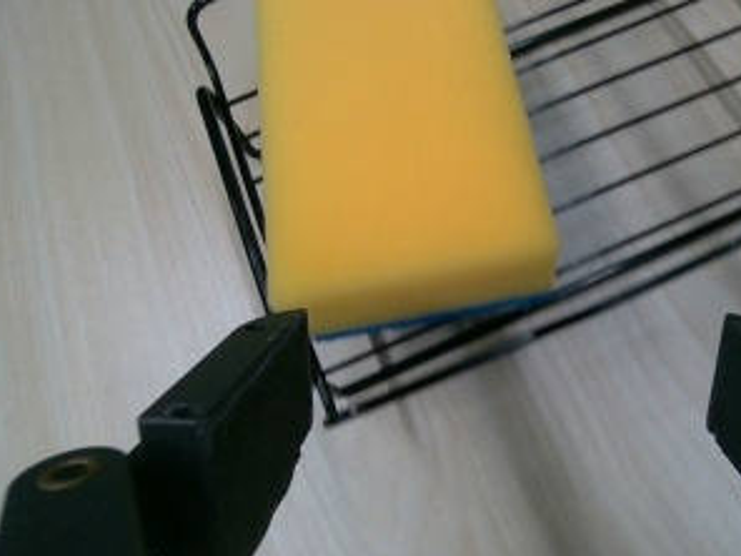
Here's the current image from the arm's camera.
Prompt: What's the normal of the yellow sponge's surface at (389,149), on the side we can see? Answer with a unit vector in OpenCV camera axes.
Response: (-0.22, -0.35, -0.91)

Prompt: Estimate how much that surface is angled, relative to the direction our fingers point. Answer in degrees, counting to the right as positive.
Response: -6

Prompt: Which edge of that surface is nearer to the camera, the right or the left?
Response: right

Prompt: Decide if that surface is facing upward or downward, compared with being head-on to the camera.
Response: up

